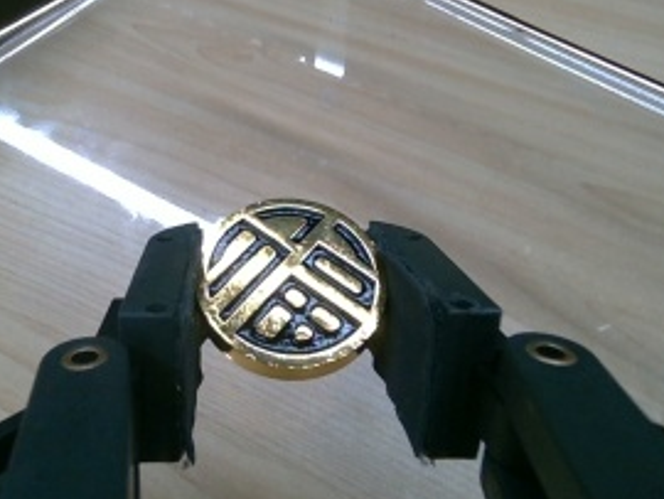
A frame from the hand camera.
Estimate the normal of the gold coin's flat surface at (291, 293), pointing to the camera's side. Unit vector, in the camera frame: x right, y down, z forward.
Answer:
x=0.10, y=-0.49, z=-0.86
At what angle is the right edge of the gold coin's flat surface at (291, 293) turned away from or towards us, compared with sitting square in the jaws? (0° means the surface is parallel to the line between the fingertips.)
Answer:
towards by 3 deg
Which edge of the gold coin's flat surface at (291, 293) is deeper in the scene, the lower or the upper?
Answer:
upper
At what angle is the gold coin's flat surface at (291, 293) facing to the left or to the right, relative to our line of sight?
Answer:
right by 2 deg
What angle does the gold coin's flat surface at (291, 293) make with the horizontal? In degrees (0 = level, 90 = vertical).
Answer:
4 deg
